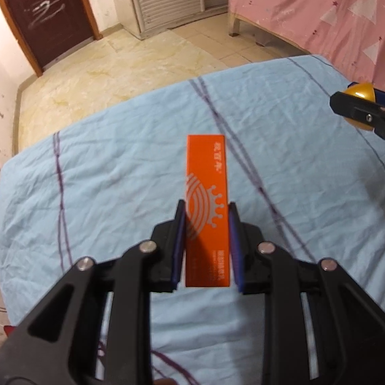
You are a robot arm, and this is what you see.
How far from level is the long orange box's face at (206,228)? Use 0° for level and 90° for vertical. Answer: 5 degrees
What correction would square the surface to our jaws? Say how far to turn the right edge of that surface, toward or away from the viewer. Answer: turn it toward the viewer by 1 degree
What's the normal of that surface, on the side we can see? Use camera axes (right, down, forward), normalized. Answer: [-0.03, -0.30, -0.95]
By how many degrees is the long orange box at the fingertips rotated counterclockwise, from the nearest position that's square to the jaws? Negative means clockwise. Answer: 0
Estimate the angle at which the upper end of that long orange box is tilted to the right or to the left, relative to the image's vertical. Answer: 0 degrees
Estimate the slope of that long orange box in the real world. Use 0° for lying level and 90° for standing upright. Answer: 3 degrees
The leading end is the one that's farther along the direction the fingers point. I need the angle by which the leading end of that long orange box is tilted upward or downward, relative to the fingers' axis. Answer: up by 49 degrees
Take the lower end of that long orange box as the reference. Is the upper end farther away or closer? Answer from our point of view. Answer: farther away
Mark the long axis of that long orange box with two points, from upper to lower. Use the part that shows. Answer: (206,134) and (206,286)
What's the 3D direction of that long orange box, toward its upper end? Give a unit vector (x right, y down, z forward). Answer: [0.02, -0.96, 0.29]
